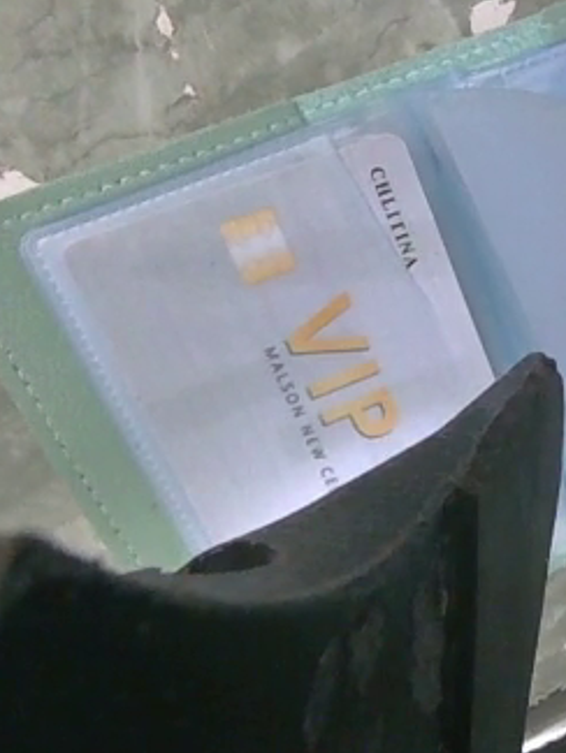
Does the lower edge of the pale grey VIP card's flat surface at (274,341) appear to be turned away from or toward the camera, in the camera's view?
away from the camera
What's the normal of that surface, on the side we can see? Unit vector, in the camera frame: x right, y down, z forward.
x=-0.02, y=0.33, z=-0.94
